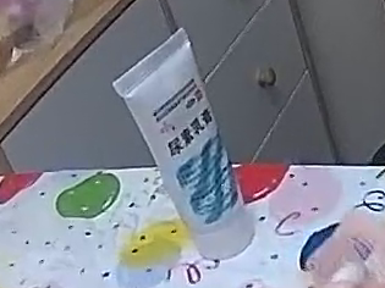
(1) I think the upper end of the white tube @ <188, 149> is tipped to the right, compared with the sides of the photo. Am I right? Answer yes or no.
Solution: No.
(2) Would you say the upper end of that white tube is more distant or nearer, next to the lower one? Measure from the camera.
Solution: Nearer.
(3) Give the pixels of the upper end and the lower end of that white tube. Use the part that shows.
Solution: <143, 44> and <233, 255>
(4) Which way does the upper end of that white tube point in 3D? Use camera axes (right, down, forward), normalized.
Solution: x=-0.36, y=-0.85, z=-0.39
